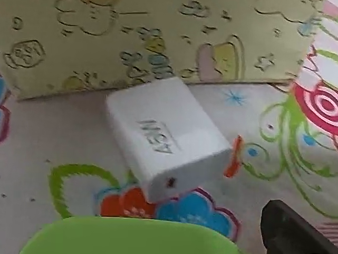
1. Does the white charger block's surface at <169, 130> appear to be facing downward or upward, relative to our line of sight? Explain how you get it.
Normal (right, down, forward): (0.10, -0.66, -0.75)
Result: Up
